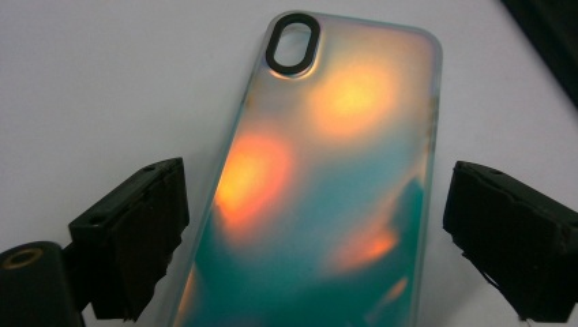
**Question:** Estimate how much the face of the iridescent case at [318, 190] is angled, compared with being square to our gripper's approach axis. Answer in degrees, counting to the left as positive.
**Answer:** 1

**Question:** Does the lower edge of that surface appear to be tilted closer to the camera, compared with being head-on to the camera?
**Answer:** Yes.

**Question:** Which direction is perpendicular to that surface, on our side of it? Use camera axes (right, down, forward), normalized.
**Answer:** [-0.01, -0.31, -0.95]

